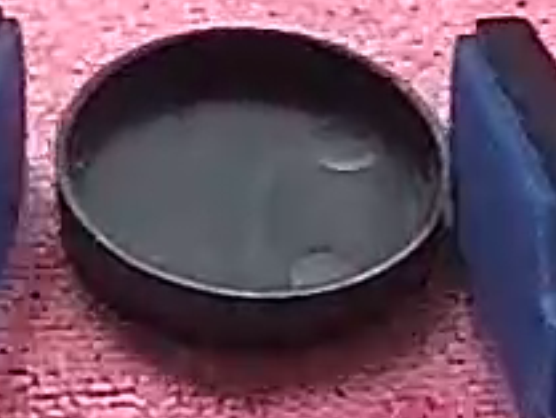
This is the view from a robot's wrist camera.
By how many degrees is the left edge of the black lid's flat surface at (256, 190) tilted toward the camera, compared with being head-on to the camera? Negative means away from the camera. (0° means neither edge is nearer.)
0

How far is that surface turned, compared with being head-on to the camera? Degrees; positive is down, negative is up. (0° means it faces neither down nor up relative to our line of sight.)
-41

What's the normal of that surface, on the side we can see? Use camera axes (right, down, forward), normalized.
x=0.01, y=-0.64, z=-0.77

